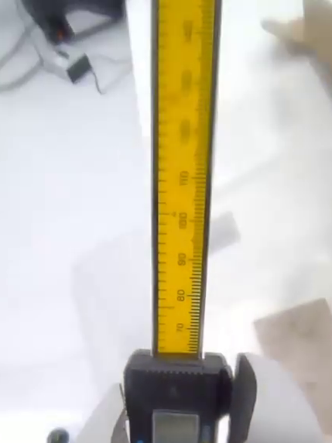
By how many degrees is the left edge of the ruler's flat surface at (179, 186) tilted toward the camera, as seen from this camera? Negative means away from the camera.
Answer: -5
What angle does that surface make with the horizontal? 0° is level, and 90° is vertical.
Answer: 48 degrees
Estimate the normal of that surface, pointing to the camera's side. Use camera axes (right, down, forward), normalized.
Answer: x=-0.12, y=0.05, z=-0.99
